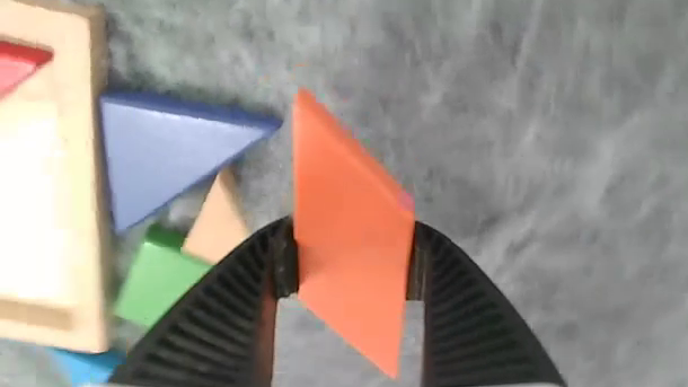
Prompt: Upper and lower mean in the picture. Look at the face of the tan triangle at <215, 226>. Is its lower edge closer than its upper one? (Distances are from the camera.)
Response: No

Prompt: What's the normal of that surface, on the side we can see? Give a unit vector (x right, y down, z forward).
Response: [-0.07, 0.58, -0.81]

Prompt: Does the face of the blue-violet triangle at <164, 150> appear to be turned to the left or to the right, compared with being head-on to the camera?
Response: To the left

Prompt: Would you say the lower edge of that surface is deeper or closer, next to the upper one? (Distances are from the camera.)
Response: Deeper

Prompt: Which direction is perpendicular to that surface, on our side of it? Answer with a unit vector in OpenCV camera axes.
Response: [-0.08, 0.53, -0.84]

